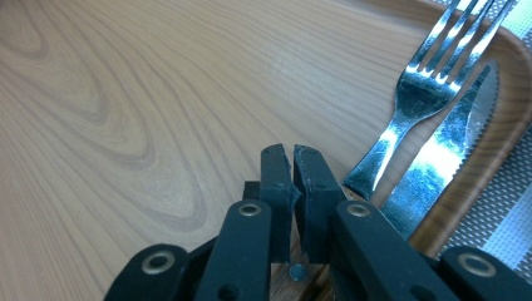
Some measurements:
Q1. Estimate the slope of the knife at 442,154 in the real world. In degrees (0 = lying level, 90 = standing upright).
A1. 1°

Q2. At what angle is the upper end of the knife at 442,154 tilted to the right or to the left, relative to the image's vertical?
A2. Right by 34°

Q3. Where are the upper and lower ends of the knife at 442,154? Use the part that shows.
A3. 504,64 and 391,229

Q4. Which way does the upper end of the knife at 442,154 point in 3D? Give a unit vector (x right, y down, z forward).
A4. [0.59, -0.80, 0.07]

